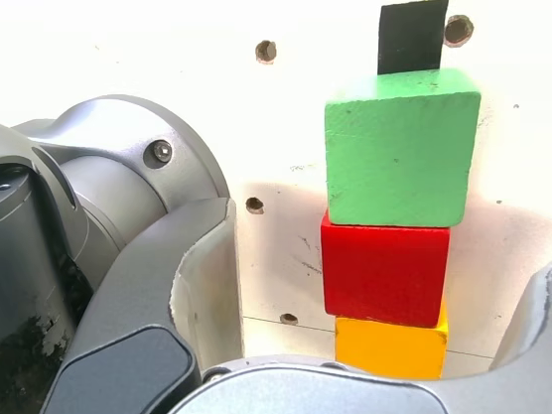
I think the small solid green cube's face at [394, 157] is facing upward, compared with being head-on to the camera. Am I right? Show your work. Normal (right, down, forward): [-0.21, 0.42, -0.88]
Result: No.
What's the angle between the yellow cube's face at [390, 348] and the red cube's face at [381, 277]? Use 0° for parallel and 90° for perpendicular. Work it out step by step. Normal (right, down, forward): [-0.22, 0.47, -0.86]
Other normal: [-0.25, 0.44, -0.86]
Result: 2°.
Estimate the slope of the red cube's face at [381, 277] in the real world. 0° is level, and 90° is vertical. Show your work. Normal (right, down, forward): [-0.25, 0.44, -0.86]
Up: [-0.25, 0.45, -0.86]
Result: 0°.
